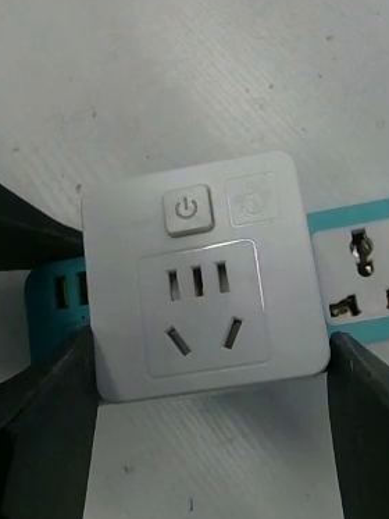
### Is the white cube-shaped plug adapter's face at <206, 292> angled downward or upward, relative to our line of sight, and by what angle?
11 deg up

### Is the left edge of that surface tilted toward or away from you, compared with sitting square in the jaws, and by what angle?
7 deg away

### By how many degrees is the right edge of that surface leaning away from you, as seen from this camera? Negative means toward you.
-9

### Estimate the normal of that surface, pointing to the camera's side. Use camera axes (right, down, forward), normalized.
(-0.17, -0.24, -0.96)

